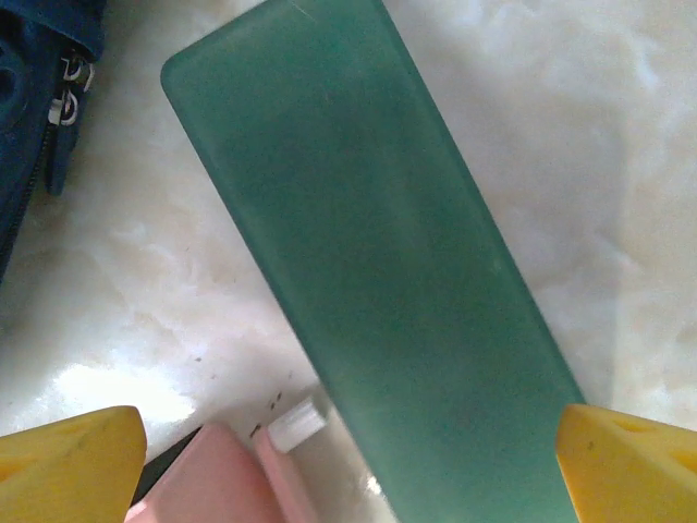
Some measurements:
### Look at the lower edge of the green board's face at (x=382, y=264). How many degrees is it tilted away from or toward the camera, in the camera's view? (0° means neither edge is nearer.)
7° away

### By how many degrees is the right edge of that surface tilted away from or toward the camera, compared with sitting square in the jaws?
4° toward

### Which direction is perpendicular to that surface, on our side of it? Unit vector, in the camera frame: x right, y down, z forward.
[-0.07, 0.11, -0.99]

